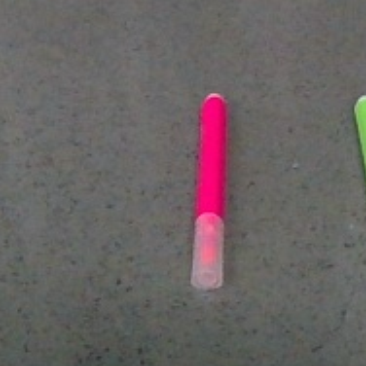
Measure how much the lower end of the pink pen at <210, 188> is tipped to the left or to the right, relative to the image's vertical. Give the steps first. Ends: lower <206, 289>; upper <215, 94>
Result: 3° to the left
